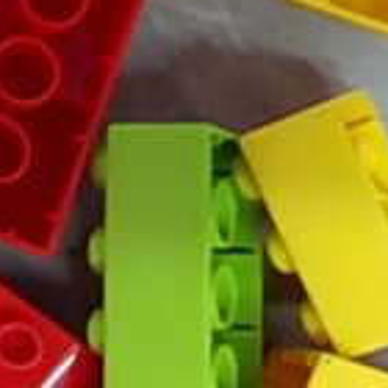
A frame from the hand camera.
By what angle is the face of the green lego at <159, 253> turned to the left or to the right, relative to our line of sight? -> 17° to the left.
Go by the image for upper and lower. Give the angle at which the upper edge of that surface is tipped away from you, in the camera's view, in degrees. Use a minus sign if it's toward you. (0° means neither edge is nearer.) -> 1
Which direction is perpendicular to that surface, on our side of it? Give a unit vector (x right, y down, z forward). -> x=-0.26, y=-0.06, z=-0.96
